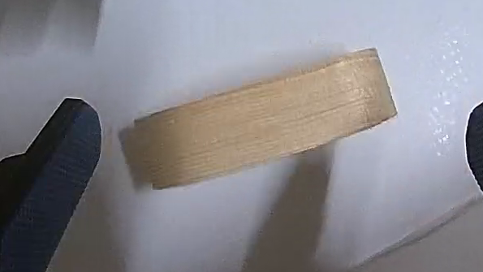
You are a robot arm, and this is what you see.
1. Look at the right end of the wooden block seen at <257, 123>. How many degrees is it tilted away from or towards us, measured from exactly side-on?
2° towards
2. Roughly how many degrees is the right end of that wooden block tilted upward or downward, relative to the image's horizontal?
18° up
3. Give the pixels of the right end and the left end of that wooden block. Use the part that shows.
<386, 78> and <127, 161>
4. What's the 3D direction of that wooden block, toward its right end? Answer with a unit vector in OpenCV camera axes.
(0.95, -0.30, -0.07)
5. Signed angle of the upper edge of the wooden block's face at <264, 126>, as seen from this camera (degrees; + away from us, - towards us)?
-2
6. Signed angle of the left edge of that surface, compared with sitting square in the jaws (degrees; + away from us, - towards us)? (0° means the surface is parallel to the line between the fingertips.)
-3
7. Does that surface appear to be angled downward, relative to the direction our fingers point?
nope
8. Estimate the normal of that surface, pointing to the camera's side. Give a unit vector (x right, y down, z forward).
(-0.03, 0.06, -1.00)
